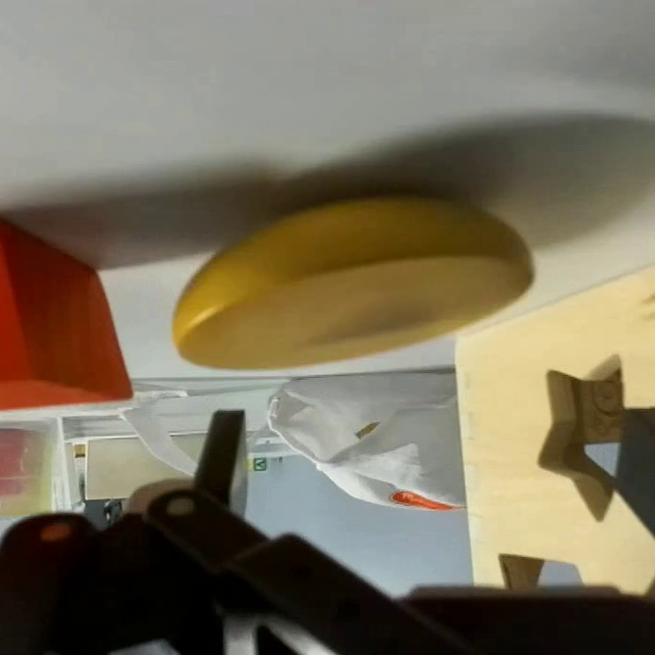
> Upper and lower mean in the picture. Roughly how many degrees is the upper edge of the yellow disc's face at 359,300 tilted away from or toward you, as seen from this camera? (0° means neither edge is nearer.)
72° toward me
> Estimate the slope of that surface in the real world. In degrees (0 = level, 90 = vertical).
7°
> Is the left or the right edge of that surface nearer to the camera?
The left edge
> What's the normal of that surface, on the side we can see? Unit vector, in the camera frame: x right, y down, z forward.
x=0.16, y=0.95, z=-0.27
